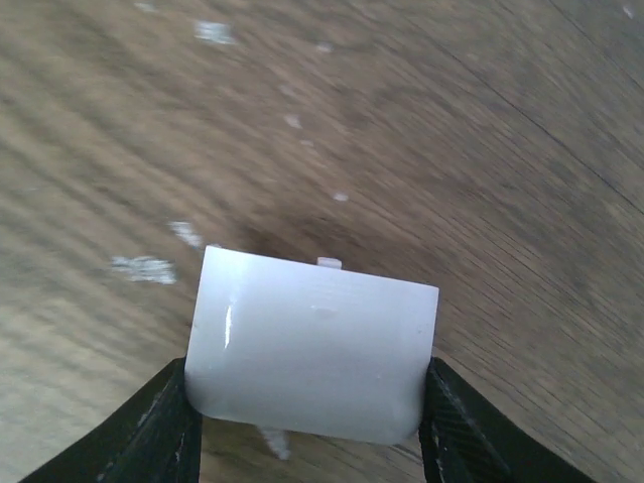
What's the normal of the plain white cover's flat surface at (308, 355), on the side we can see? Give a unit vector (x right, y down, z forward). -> (0.09, -0.07, -0.99)
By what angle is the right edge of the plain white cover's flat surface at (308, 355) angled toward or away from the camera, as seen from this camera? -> Away from the camera by 4°.
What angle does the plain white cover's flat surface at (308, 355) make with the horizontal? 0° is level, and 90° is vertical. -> 8°.
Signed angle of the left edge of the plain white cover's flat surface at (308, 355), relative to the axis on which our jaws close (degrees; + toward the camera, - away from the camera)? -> 6
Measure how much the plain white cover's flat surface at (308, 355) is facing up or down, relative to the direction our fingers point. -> Up by 29°.
